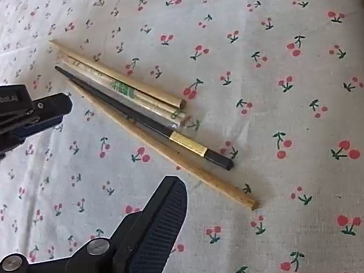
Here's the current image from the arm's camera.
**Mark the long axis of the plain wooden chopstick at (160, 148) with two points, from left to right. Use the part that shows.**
(68, 81) and (258, 207)

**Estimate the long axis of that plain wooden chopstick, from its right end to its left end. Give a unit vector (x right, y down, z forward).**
x=-0.70, y=-0.40, z=0.59

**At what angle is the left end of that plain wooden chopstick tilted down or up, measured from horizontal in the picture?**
34 deg up

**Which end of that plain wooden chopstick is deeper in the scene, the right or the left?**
left

